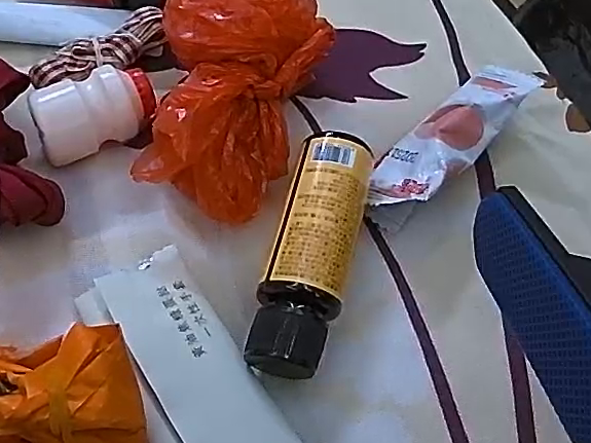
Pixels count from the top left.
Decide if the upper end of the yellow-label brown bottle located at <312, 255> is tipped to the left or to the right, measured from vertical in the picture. Right
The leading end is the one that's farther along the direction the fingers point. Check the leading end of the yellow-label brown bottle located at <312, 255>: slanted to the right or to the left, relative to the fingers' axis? Right
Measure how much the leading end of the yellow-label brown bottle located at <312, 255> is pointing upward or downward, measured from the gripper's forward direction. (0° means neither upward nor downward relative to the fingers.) 33 degrees up
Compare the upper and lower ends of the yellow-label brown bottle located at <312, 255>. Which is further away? Upper
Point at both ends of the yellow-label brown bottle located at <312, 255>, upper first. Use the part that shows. <345, 133> and <275, 375>
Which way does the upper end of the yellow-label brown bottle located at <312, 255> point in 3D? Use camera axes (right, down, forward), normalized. (0.26, -0.87, 0.41)
